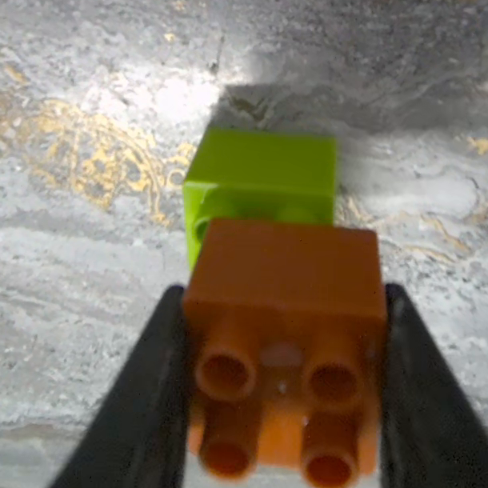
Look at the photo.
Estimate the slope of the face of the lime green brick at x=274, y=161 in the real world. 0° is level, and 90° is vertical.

88 degrees.

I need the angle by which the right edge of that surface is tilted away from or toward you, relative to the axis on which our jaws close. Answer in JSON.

{"direction": "away", "degrees": 1}

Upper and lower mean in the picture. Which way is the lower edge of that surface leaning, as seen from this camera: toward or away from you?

Toward.

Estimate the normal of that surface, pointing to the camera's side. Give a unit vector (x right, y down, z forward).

x=-0.01, y=-0.70, z=-0.71

